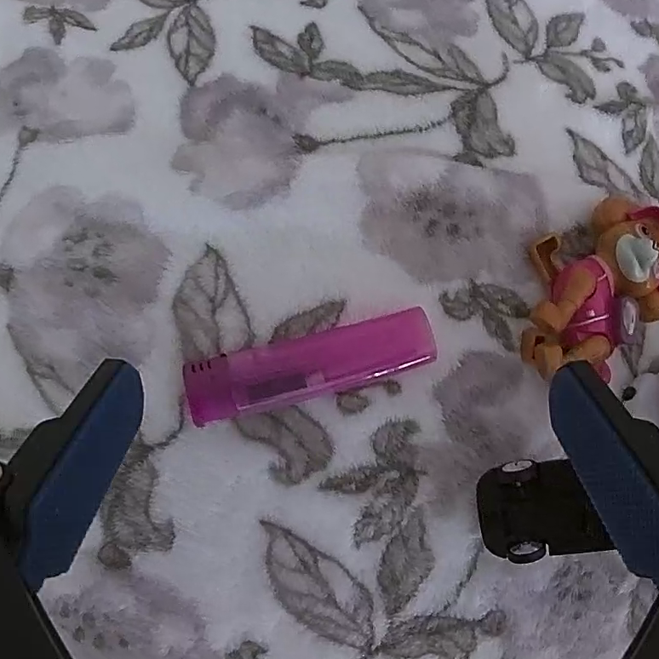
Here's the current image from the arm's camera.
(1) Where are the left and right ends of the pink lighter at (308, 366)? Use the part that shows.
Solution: (182, 398) and (432, 329)
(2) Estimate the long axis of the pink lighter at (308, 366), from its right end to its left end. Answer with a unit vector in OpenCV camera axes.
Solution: x=-0.95, y=0.26, z=-0.16
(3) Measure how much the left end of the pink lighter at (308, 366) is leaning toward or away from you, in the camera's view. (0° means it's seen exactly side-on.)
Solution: toward by 7 deg
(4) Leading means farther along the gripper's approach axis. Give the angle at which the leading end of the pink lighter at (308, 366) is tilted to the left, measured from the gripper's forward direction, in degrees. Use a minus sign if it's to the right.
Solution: -74
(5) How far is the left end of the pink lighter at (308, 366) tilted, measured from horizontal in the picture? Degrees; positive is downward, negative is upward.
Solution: 15
